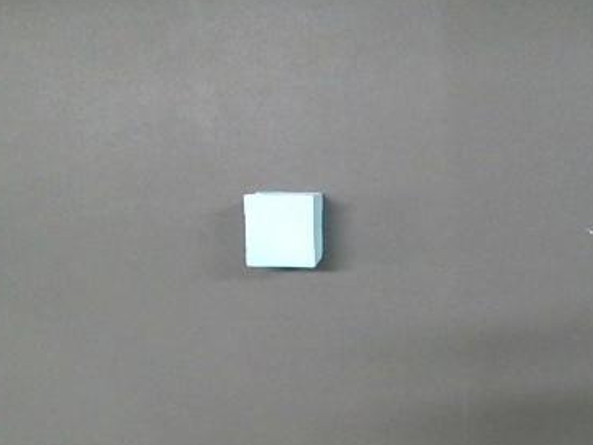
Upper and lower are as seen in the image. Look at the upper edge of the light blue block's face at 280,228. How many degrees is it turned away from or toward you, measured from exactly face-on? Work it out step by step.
Normal (right, down, forward): (-0.14, 0.06, -0.99)
Result: 4 degrees toward me

